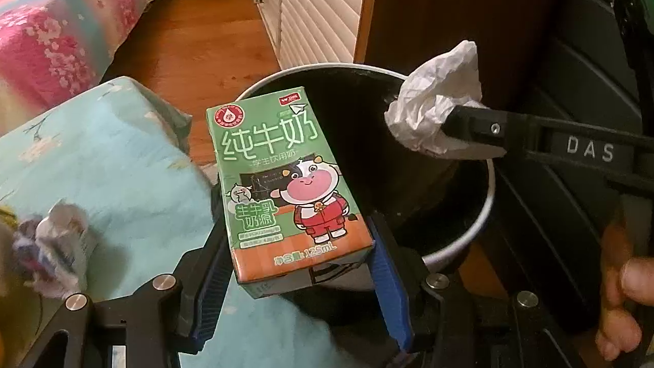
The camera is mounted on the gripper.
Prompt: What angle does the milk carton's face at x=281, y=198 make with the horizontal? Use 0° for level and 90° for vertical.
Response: 9°

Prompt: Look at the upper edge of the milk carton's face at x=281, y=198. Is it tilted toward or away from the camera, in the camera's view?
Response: away from the camera

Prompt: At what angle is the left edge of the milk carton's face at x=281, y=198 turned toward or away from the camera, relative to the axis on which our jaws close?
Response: away from the camera by 5°

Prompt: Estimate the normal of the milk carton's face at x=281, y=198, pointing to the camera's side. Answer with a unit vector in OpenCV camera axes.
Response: [-0.01, -0.52, -0.85]

